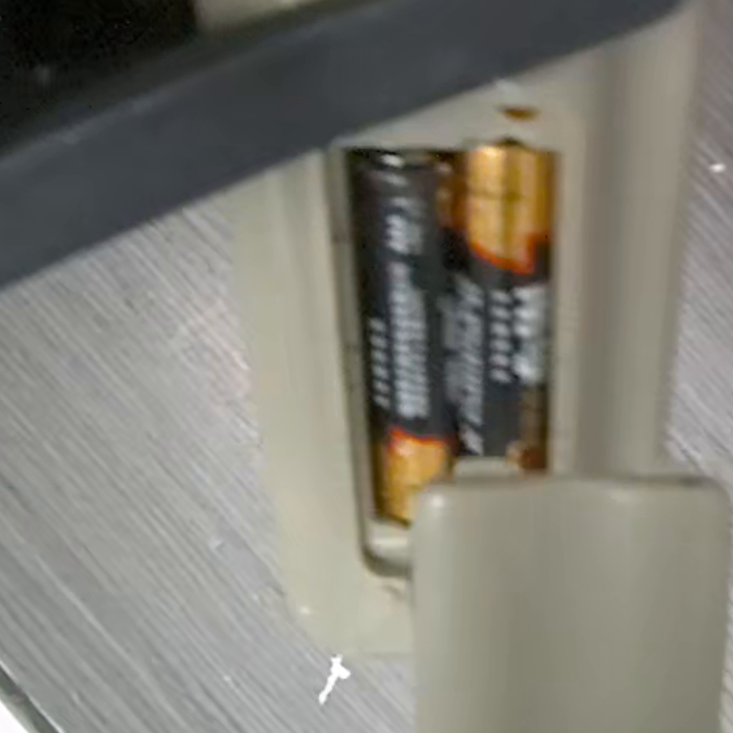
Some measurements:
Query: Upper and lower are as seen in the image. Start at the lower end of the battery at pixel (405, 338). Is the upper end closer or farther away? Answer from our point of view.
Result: Closer
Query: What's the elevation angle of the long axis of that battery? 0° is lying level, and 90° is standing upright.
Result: 19°
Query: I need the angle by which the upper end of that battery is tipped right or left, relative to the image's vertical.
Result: 0°
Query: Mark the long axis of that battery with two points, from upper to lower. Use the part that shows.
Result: (407, 151) and (404, 524)
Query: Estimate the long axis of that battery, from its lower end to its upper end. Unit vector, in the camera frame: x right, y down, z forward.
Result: [-0.01, -0.88, -0.47]
